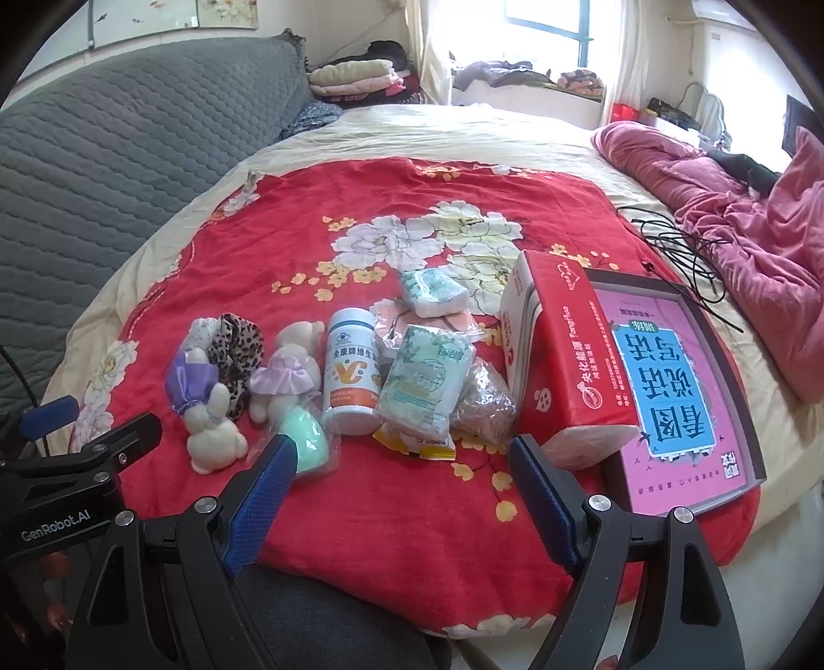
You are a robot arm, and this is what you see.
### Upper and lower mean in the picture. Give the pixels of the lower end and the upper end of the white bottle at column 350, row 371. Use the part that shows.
column 351, row 435 and column 351, row 307

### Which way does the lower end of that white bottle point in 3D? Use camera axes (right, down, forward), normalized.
x=0.11, y=0.78, z=-0.62

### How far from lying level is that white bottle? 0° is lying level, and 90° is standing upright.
3 degrees

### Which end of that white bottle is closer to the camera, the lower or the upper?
The lower end

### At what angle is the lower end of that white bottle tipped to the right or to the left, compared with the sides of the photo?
0 degrees

